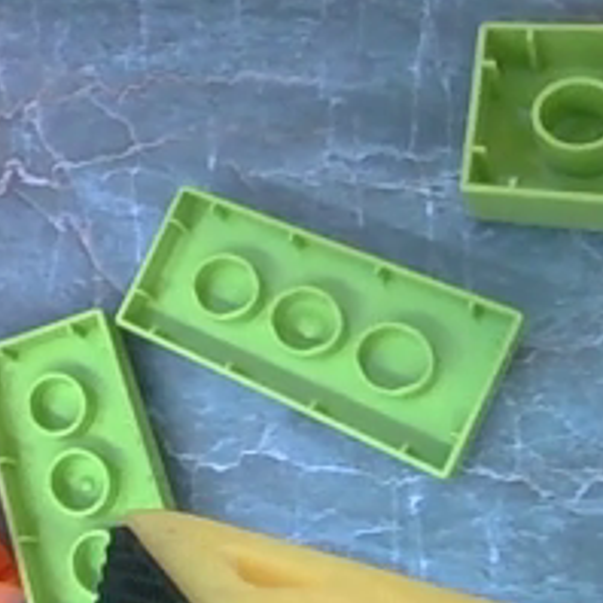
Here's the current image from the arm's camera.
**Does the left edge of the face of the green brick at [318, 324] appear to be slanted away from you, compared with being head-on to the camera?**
yep

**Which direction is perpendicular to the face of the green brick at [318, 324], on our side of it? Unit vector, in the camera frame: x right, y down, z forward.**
(-0.22, -0.15, -0.97)

